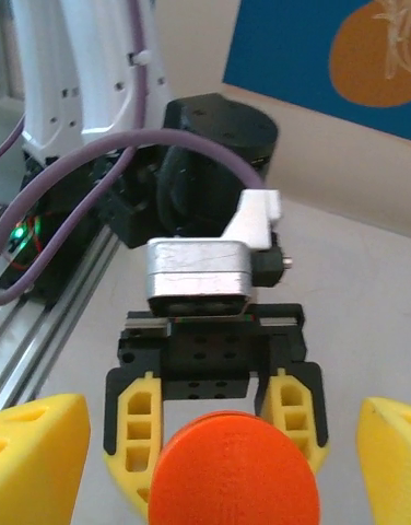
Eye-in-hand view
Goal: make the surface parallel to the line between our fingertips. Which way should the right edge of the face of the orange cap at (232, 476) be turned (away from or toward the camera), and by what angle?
Turn it 3° toward the camera.
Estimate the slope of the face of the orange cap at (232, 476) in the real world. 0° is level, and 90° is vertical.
26°.
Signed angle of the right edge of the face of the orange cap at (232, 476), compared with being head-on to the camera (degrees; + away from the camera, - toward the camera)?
5
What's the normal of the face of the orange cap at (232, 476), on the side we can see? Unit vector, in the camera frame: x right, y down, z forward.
x=0.02, y=-0.33, z=-0.94
